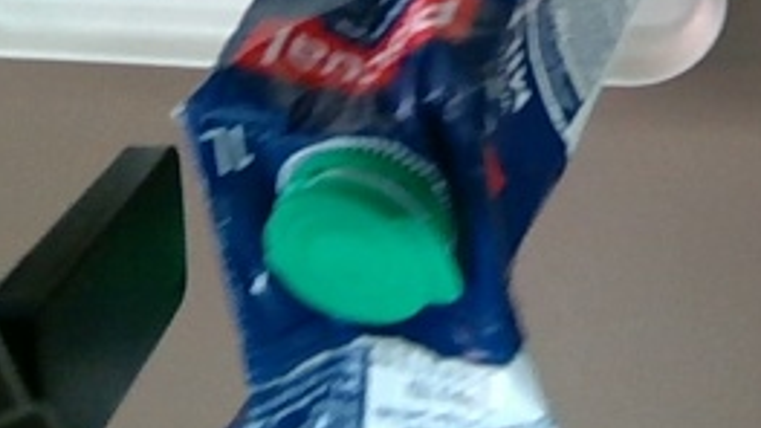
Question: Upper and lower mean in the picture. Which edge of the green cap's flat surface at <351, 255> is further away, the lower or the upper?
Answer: lower

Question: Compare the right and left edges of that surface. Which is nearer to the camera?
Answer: right

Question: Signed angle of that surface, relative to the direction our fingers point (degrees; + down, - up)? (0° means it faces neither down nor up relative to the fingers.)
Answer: 13

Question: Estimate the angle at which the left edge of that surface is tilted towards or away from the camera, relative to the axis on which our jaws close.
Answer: 10° away

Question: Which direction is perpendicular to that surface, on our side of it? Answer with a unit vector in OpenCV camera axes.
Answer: [-0.31, 0.64, -0.70]

